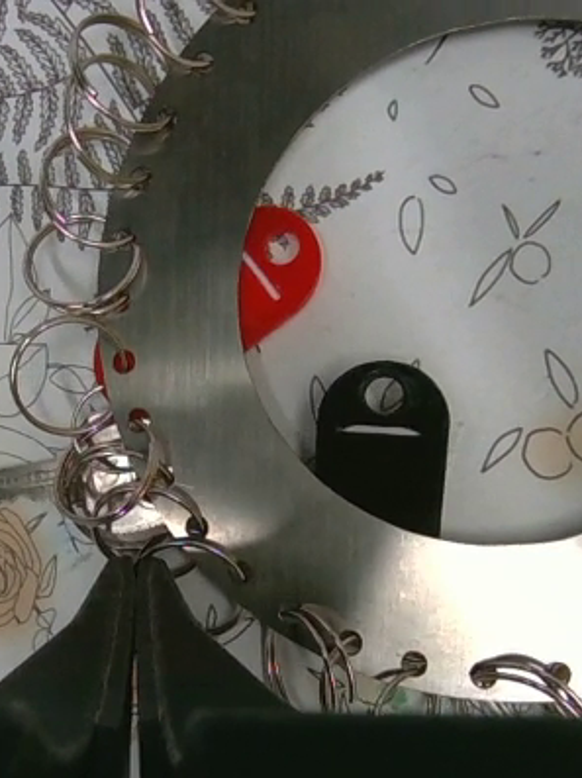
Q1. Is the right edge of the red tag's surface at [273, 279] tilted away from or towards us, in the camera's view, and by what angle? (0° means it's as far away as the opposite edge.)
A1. Towards us by 4°

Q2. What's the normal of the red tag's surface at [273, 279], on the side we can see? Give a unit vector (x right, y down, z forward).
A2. [-0.04, -0.06, -1.00]

